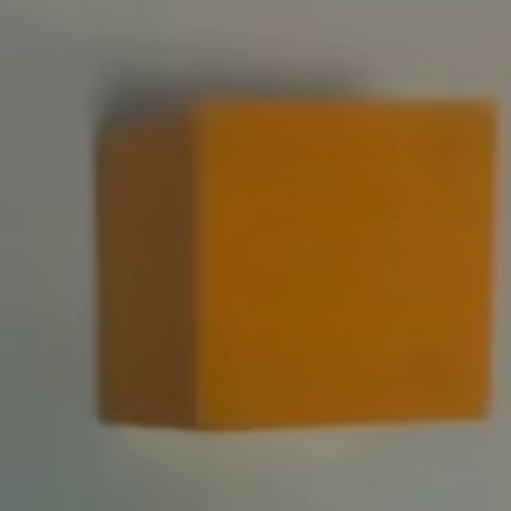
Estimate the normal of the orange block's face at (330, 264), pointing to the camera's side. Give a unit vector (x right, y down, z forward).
x=0.35, y=-0.13, z=-0.93
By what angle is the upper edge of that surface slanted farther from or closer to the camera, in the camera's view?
Farther from the camera by 8°.
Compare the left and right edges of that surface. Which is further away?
The right edge.
